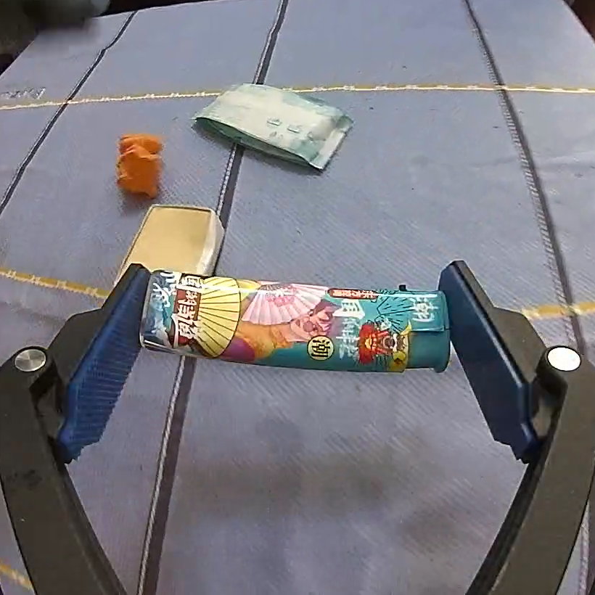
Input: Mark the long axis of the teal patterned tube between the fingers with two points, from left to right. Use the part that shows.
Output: [142, 307] and [450, 333]
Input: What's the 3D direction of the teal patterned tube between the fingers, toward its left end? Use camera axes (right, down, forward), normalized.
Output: [-1.00, -0.09, 0.01]
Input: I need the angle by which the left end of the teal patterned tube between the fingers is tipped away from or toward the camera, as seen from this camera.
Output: 0 degrees
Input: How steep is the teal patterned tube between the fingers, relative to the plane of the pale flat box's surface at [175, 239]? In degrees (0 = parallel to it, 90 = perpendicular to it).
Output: 7 degrees
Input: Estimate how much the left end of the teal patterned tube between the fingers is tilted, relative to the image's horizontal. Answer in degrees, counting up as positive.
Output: 5
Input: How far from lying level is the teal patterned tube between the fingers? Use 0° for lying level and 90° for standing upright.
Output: 10 degrees
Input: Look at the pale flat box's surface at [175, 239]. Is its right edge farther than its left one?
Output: Nope
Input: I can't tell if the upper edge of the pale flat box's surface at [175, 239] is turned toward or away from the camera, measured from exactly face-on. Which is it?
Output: Away
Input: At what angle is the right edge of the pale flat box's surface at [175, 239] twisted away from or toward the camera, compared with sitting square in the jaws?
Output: 6 degrees toward
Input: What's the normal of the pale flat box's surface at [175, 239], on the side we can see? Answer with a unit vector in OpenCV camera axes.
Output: [-0.09, -0.46, -0.89]
